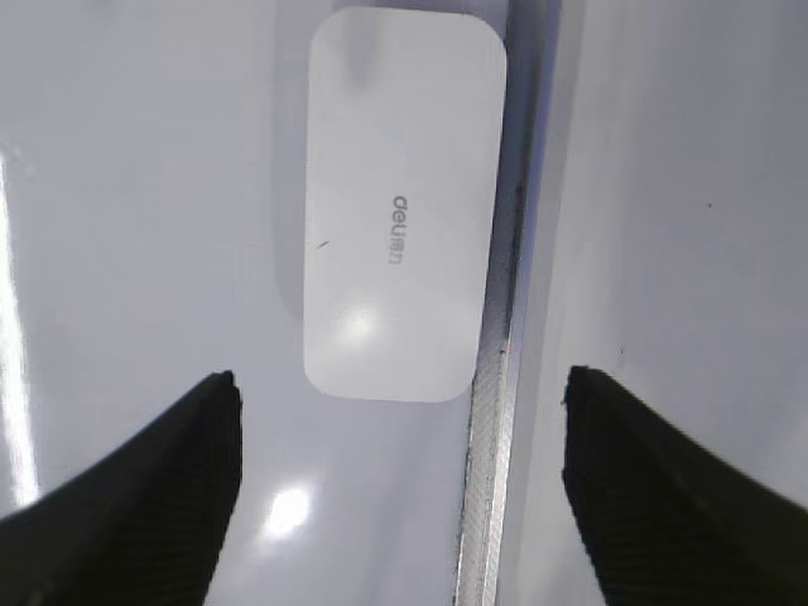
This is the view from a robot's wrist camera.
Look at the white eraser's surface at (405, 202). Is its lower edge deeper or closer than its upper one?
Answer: Deeper
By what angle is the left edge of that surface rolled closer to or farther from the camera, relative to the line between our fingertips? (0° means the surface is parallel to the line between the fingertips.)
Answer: 3 deg farther
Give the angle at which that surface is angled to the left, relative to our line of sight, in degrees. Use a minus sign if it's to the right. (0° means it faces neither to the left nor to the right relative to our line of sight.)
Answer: 1
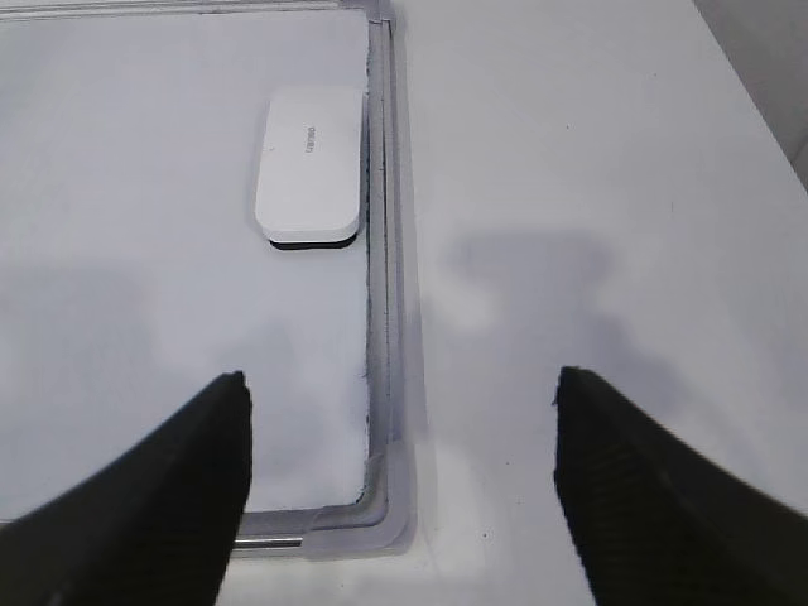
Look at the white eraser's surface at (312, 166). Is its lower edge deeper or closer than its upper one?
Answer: Closer
